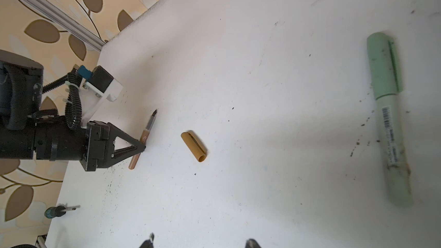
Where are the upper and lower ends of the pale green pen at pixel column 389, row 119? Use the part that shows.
column 380, row 30 and column 398, row 206
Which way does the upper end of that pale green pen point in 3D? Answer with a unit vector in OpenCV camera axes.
(0.09, -0.93, 0.36)
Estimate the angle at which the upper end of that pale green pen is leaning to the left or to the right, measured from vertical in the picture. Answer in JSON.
{"direction": "left", "degrees": 6}
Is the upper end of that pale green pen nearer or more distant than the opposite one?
More distant
